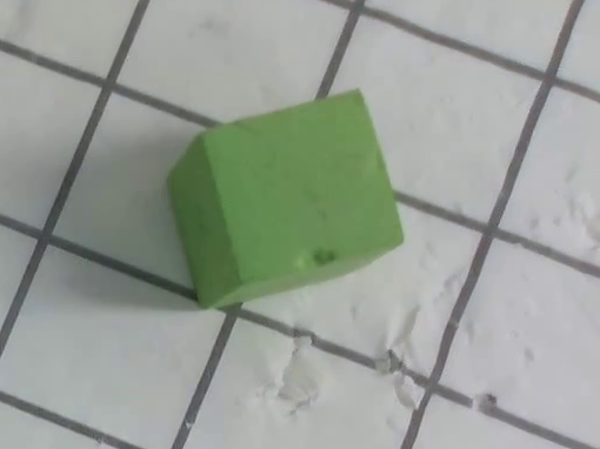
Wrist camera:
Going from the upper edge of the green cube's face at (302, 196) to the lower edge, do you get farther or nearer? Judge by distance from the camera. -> Nearer
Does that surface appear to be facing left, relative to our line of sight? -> No
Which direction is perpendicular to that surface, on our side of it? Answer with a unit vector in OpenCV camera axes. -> [0.29, -0.24, -0.93]
